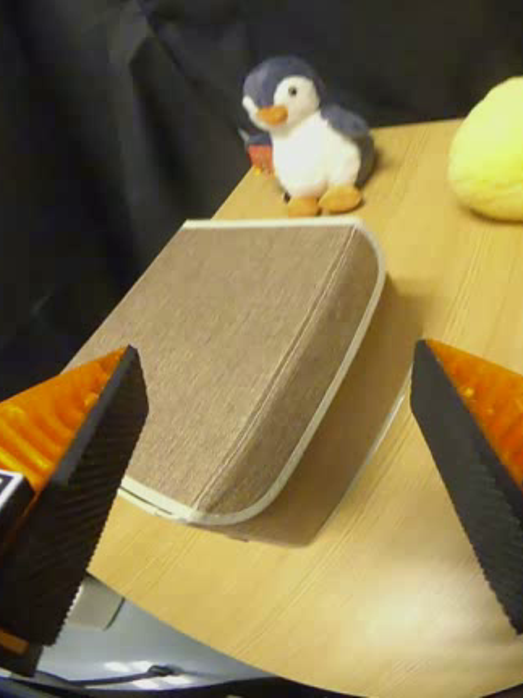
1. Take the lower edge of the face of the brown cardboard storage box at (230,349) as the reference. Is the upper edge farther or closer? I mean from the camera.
farther
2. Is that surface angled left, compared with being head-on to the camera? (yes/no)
yes
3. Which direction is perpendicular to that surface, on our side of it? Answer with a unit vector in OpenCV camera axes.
(-0.46, -0.49, -0.74)
